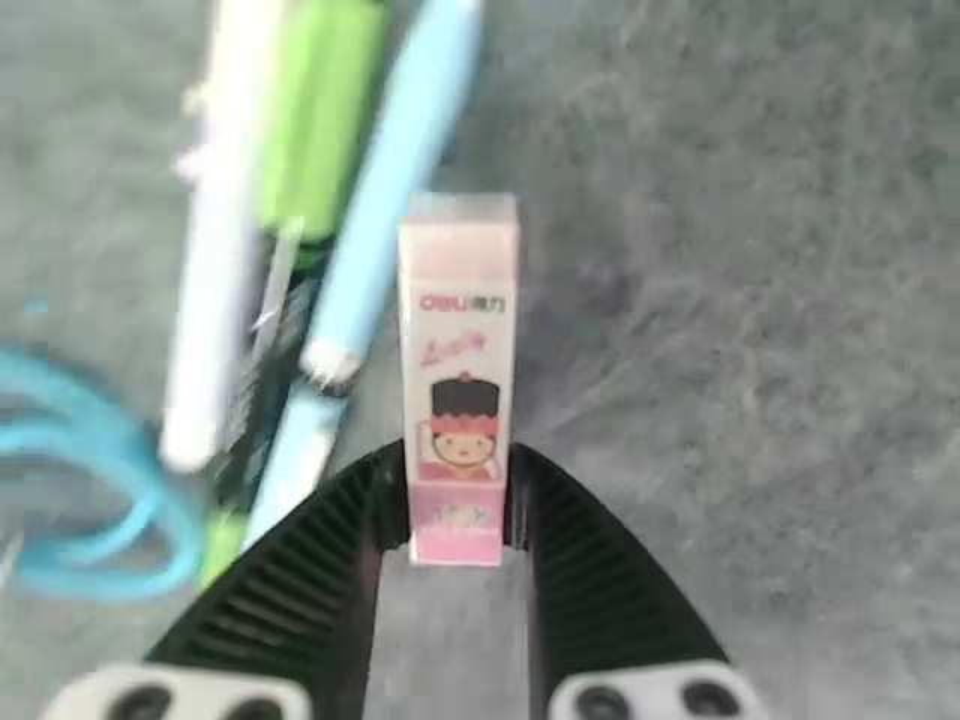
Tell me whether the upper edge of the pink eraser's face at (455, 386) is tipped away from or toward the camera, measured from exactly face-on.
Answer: Toward.
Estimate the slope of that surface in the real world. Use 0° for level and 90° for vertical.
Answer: 9°.
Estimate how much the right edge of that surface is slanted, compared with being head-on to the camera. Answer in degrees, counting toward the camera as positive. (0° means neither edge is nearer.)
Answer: 6
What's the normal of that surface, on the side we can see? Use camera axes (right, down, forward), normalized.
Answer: x=-0.06, y=0.55, z=-0.84
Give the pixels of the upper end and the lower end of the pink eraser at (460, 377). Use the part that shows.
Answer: (464, 192) and (456, 565)
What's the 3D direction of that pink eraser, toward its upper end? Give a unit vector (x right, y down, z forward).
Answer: x=0.03, y=-0.84, z=-0.54
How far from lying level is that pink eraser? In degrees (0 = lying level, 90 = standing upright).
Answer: 9°.
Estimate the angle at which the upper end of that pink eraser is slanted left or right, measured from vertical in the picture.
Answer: Right by 1°.
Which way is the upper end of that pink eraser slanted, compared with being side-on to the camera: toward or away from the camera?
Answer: Toward.
